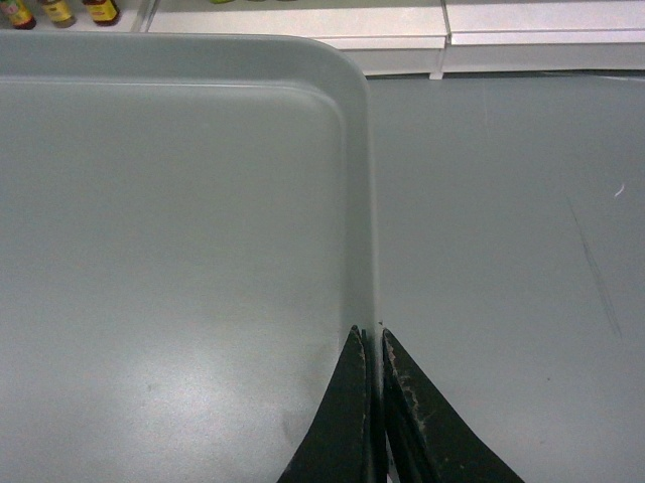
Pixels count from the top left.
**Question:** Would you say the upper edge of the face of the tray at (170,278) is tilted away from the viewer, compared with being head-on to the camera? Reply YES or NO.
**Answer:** YES

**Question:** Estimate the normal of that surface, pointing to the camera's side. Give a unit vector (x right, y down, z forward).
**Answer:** (0.00, -0.51, -0.86)

